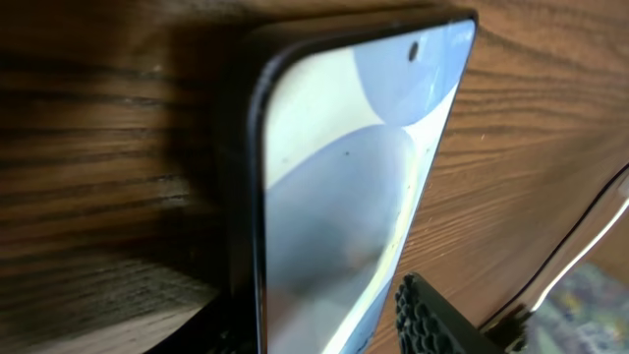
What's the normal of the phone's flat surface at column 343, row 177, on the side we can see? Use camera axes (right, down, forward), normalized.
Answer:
[0.63, 0.46, -0.63]
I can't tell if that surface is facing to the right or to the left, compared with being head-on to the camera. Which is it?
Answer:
to the right
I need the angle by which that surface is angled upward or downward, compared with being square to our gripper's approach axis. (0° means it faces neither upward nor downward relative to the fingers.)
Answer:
downward by 10°
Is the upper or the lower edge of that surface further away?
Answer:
the lower edge
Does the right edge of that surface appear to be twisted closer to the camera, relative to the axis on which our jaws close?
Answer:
no
